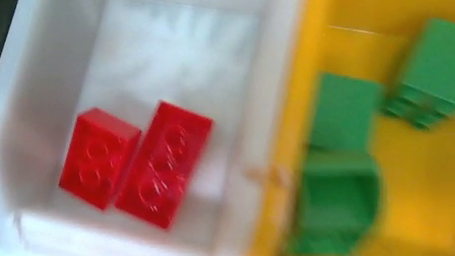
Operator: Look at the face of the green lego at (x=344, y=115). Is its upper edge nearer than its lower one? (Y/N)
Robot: N
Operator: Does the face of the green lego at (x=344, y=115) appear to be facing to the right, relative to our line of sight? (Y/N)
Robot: Y
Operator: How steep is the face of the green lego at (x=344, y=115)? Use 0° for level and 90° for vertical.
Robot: 7°
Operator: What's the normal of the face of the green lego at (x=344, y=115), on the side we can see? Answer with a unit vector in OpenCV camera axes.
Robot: (0.16, -0.38, -0.91)
